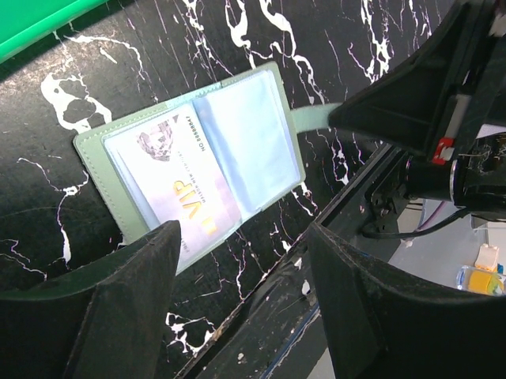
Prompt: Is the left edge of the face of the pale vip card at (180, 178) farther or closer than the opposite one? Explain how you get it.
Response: Normal (right, down, forward): (0.62, 0.07, -0.78)
Result: closer

